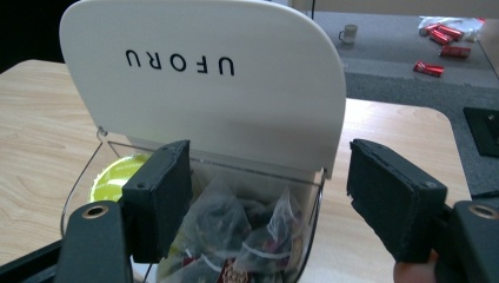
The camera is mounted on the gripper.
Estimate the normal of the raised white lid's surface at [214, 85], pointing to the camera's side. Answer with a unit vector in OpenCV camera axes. [-0.29, 0.63, -0.72]
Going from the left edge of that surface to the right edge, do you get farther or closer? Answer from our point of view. closer
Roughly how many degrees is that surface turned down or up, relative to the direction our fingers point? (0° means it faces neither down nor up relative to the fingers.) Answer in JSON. {"direction": "down", "degrees": 23}
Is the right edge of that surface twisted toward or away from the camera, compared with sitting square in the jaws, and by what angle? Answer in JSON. {"direction": "toward", "degrees": 17}
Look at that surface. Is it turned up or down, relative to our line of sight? down
